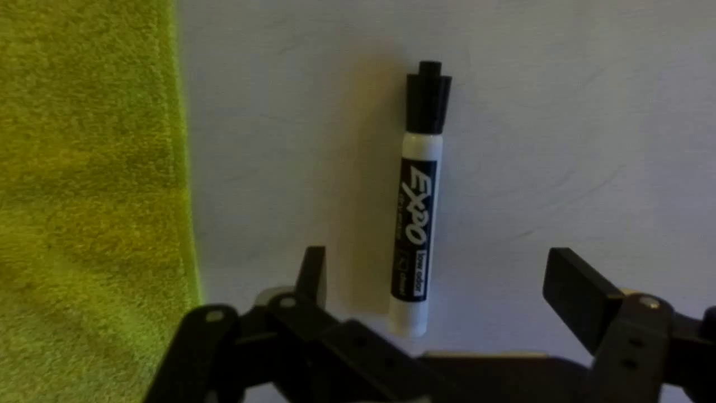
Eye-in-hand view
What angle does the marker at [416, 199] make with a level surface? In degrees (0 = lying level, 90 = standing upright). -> 0 degrees
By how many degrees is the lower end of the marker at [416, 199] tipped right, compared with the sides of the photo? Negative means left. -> -4
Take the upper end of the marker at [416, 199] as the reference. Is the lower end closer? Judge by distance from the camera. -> no
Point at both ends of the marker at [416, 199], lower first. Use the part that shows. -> [406, 335] and [427, 61]
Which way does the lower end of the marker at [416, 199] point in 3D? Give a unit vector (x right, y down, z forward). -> [-0.03, 0.96, 0.28]
